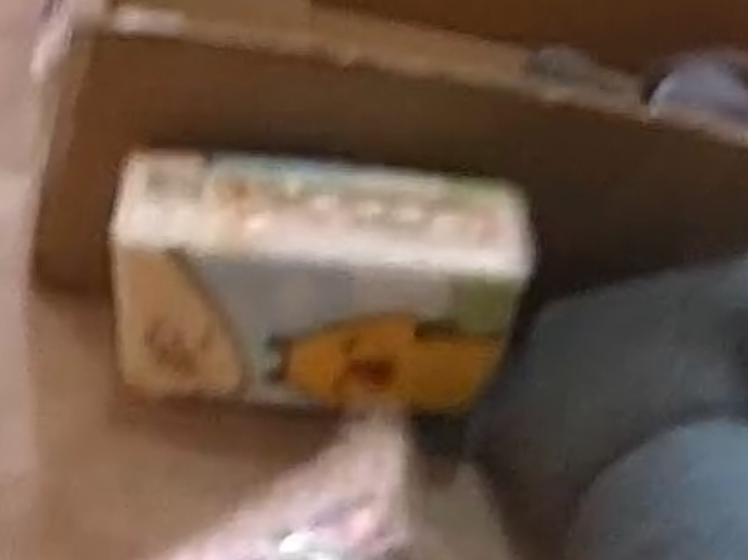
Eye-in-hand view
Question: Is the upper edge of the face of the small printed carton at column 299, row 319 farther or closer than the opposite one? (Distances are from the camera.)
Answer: Closer.

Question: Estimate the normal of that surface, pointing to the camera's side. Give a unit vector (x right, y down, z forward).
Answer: [0.01, 0.68, -0.73]

